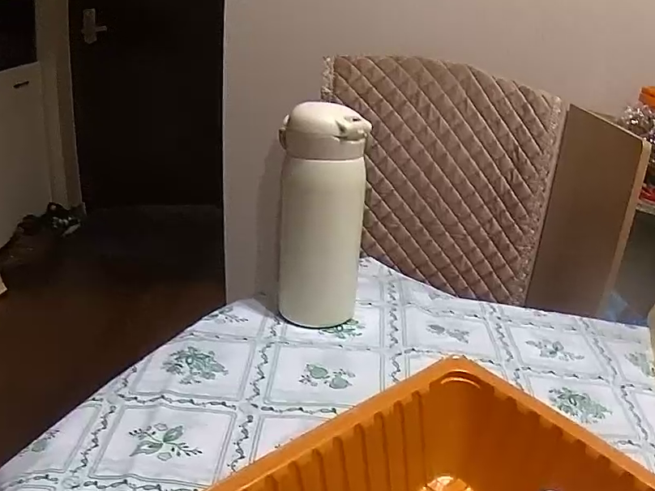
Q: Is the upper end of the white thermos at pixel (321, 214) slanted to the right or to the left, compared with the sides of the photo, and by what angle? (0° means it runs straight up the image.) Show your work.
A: Ends: upper (329, 101); lower (315, 328)
Result: 3° right
